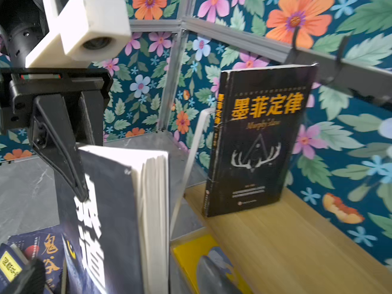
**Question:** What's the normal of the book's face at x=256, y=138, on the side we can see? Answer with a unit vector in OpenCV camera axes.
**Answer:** [0.54, 0.36, -0.76]

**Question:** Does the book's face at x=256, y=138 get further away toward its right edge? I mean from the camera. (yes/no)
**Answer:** yes

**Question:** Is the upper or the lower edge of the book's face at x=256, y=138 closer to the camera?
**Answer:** the upper edge

